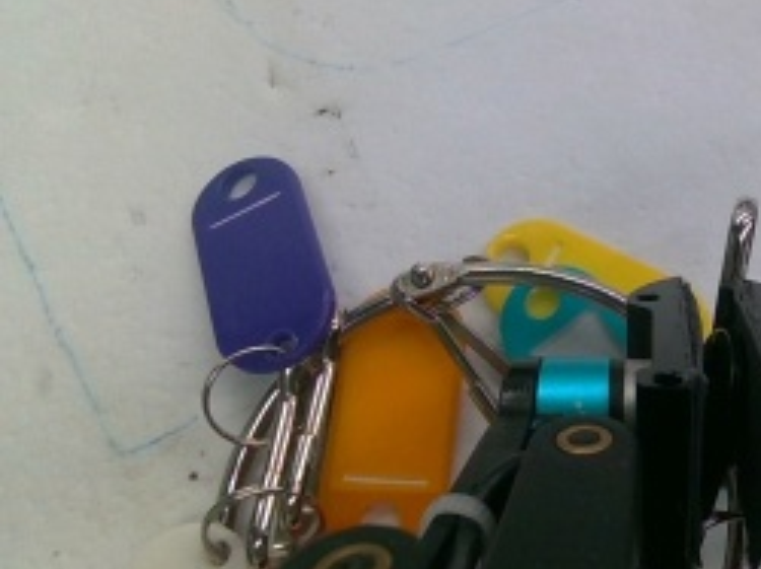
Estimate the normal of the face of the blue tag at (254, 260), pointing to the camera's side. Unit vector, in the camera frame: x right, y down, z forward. x=-0.37, y=-0.42, z=-0.82
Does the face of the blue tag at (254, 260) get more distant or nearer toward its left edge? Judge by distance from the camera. More distant
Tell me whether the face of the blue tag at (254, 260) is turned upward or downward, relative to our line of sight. Up
